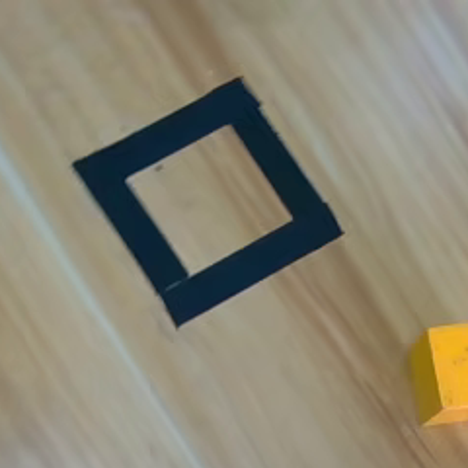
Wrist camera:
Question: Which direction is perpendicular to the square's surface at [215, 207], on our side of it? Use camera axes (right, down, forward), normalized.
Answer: x=0.06, y=-0.42, z=-0.90

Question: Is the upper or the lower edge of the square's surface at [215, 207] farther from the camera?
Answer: upper

